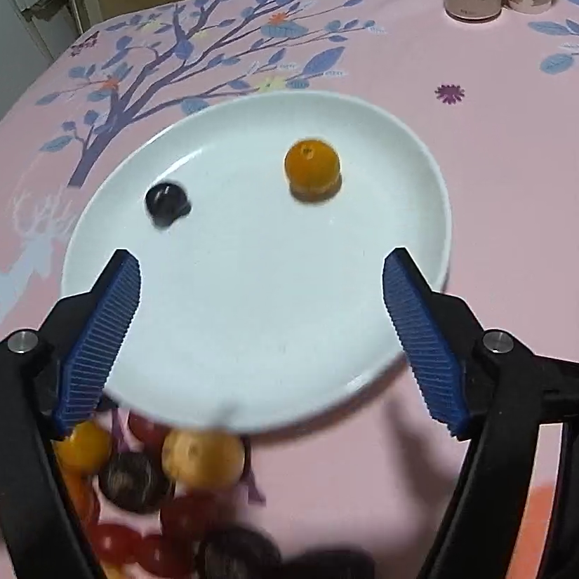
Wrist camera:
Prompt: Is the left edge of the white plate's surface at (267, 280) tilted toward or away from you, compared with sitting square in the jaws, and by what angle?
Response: 17° away

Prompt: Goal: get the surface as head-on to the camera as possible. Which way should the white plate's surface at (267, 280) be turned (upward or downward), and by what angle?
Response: turn it 31° down

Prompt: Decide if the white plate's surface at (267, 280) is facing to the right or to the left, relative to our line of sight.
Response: left

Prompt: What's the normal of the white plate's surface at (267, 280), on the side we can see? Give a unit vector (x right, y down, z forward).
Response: (-0.24, -0.47, -0.85)

